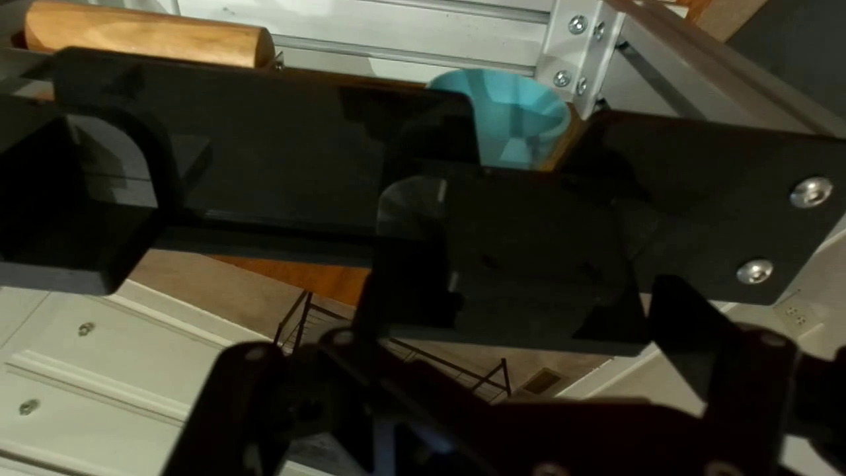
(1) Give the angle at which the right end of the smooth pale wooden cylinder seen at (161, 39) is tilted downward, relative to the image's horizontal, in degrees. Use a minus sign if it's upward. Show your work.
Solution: Ends: right (274, 48); left (23, 27)
Result: 5
